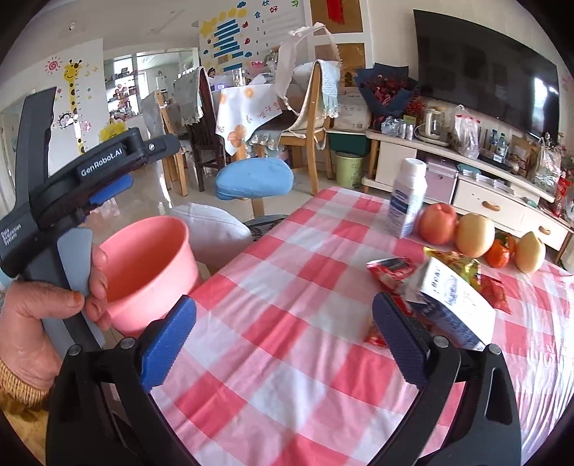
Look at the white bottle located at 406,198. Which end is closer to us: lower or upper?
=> The upper end.
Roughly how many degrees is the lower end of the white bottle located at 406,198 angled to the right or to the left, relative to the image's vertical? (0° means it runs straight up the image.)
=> To the left by 13 deg.
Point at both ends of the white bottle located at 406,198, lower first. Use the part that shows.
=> 396,237 and 414,158
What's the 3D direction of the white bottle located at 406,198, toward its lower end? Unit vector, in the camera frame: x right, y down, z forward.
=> [0.01, 0.84, 0.54]
